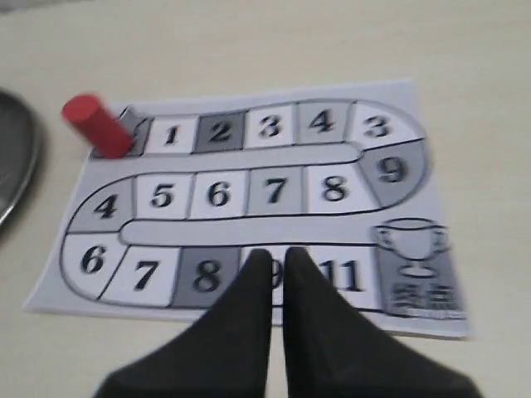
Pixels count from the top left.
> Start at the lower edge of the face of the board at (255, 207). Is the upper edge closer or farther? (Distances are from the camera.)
Farther.
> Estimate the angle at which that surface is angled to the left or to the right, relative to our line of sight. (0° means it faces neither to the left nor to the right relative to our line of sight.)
Left by 13 deg.
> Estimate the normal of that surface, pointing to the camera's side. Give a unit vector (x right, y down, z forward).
x=-0.18, y=-0.53, z=-0.83
